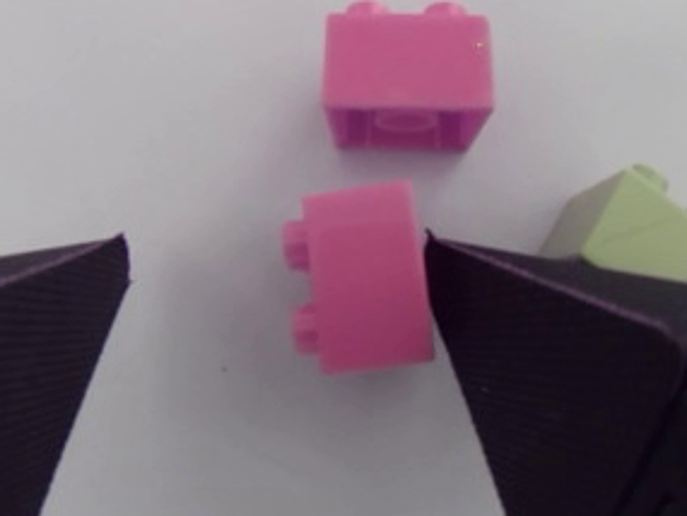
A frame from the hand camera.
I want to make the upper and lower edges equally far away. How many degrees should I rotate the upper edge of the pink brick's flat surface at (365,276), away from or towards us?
turn it 1 degree towards us
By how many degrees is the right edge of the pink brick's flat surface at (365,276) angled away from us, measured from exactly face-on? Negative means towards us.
-2
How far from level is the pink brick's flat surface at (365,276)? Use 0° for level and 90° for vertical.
1 degree
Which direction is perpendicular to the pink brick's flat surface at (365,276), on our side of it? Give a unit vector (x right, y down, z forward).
[-0.08, -0.05, -1.00]
